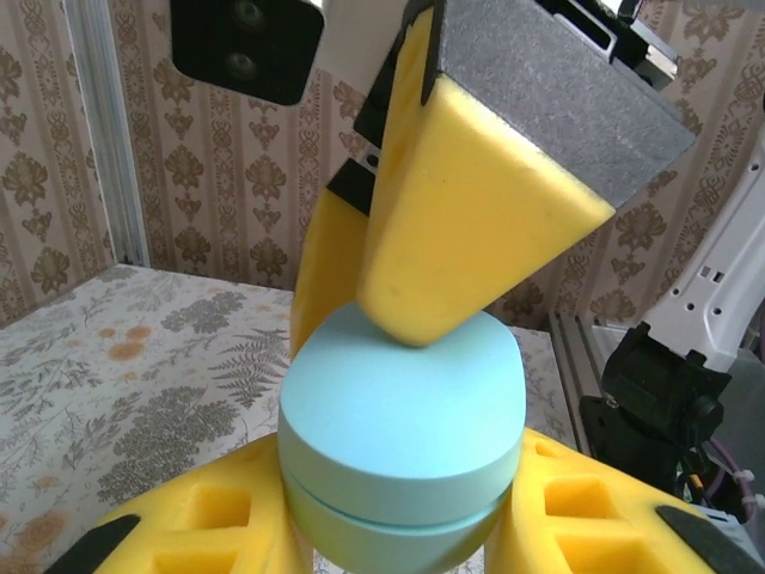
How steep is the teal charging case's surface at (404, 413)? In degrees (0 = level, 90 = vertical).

5 degrees.

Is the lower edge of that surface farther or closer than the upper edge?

Closer.

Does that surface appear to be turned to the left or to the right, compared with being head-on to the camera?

Right.

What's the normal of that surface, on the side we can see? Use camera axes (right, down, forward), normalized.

[0.07, -0.85, -0.52]

